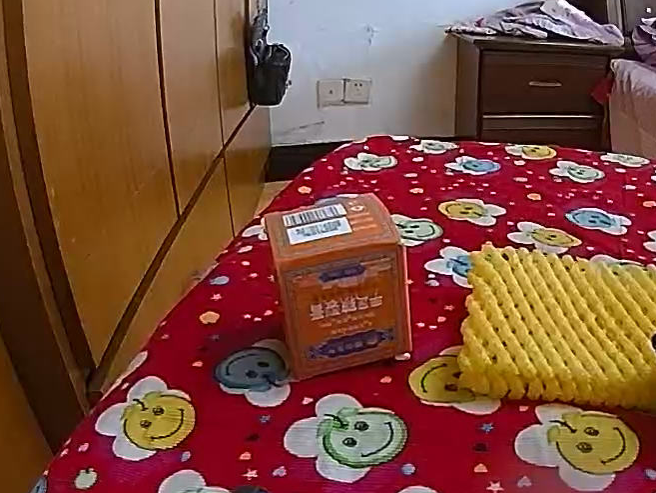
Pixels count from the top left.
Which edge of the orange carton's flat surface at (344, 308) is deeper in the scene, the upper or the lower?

Lower.

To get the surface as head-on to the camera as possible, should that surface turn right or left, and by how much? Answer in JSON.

{"turn": "left", "degrees": 14}

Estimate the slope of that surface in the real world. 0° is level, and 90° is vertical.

89°.

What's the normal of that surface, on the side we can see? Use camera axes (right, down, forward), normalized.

x=0.18, y=0.39, z=-0.90

